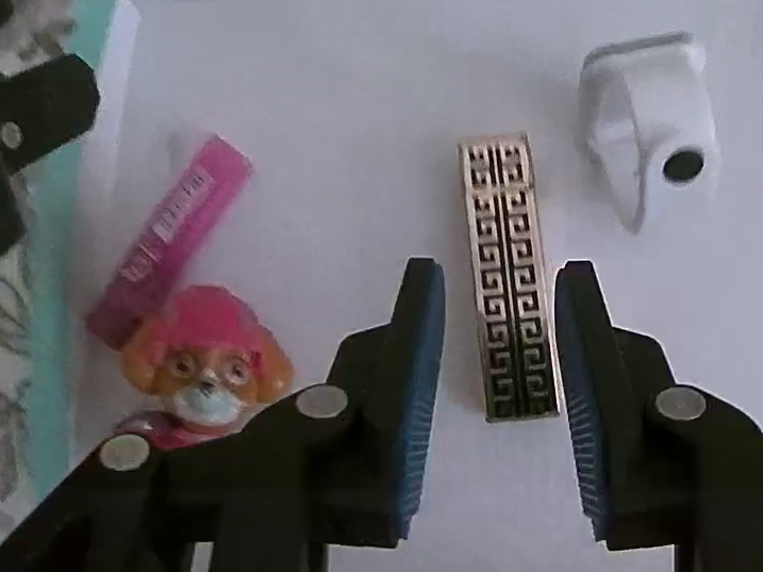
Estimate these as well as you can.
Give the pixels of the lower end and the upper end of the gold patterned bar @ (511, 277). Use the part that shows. (527, 418) and (495, 136)
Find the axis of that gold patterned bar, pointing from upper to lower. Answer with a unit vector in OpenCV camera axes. [0.06, 0.99, -0.12]
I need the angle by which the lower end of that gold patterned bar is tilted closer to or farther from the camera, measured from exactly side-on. 7 degrees closer.
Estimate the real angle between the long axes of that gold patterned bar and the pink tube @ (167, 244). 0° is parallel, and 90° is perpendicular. 40 degrees.
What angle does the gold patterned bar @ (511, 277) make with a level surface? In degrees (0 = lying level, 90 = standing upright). 2 degrees.
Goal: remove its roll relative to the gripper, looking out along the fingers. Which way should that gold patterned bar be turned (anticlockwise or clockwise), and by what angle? Turn it 8 degrees clockwise.
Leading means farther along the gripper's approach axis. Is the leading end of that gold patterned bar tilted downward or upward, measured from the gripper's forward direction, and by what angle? 53 degrees up.
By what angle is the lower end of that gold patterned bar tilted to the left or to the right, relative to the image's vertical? 6 degrees right.
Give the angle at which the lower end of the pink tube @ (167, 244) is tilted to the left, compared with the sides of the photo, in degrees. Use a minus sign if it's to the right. 35
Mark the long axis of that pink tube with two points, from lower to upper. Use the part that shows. (102, 341) and (235, 149)
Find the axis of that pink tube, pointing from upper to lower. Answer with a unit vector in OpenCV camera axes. [-0.58, 0.81, 0.04]
